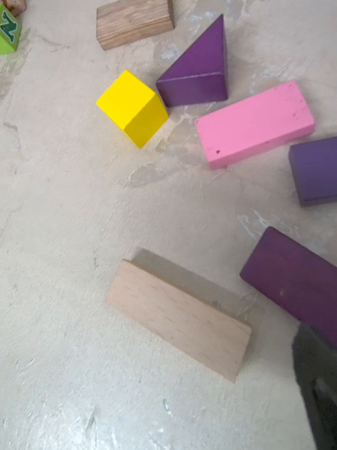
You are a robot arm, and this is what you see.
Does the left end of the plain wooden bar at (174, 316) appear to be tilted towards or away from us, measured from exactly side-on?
away from us
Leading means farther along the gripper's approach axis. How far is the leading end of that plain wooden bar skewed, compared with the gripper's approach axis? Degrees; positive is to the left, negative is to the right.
58
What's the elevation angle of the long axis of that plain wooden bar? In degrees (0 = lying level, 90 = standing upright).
1 degree
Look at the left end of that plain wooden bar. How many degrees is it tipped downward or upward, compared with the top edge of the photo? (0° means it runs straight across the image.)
32 degrees upward
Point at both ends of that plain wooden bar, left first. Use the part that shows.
(113, 278) and (243, 360)
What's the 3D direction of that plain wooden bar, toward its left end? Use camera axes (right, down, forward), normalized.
x=-0.87, y=-0.39, z=0.29
